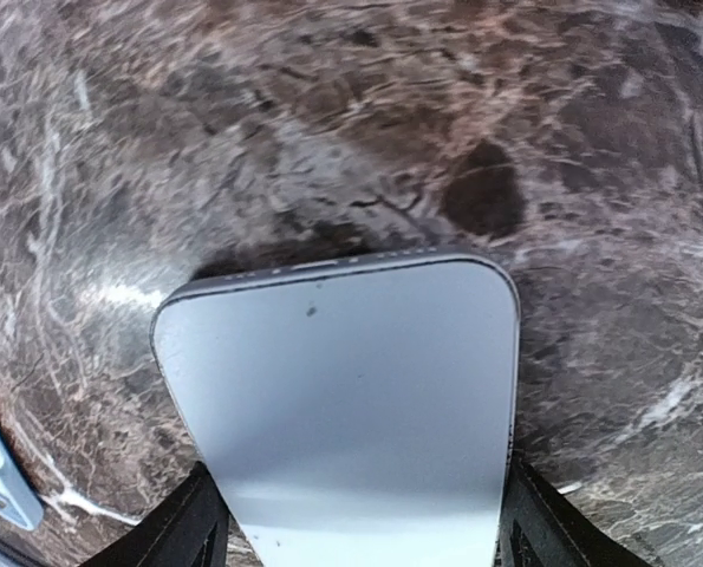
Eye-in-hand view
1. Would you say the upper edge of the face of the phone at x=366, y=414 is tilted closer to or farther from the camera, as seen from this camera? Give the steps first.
Normal (right, down, forward): [-0.04, 0.34, -0.94]
Result: closer
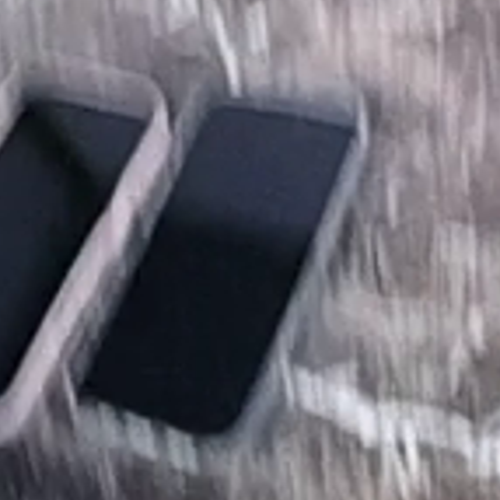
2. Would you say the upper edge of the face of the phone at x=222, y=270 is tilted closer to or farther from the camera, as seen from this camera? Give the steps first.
Normal (right, down, forward): [-0.22, -0.45, -0.87]
Result: farther
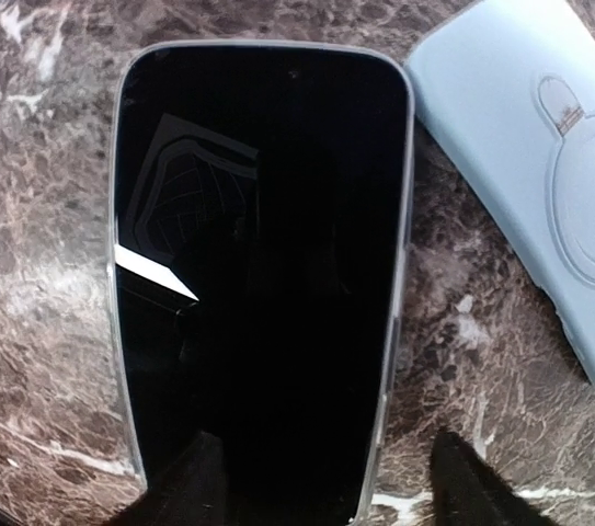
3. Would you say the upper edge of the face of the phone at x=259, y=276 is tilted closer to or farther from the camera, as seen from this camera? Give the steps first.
Normal (right, down, forward): [0.02, 0.17, -0.98]
Result: closer
